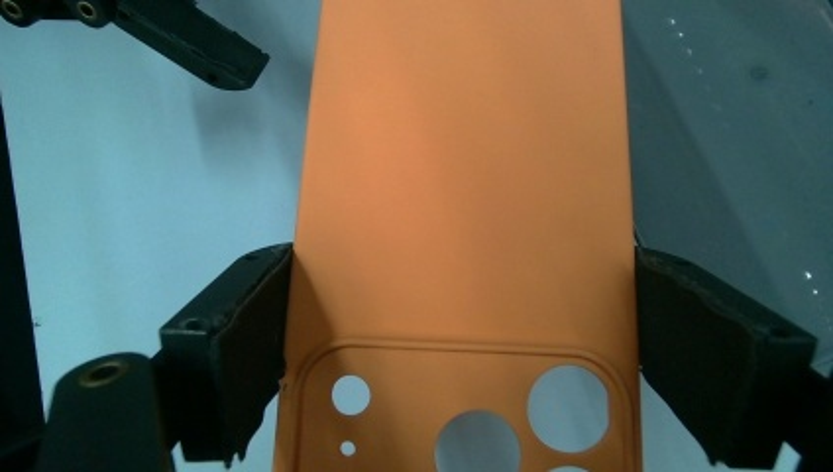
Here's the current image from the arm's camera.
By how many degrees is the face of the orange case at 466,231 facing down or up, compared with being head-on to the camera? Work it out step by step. Normal (right, down, forward): [-0.03, -0.20, -0.98]
Result: up by 12 degrees
